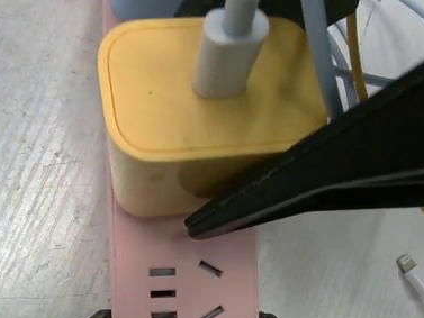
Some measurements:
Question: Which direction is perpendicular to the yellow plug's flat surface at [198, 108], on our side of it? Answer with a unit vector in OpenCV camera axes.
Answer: x=0.17, y=-0.32, z=-0.93

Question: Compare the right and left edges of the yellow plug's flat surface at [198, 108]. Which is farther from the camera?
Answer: right

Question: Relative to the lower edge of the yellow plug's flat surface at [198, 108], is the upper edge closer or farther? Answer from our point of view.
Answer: farther

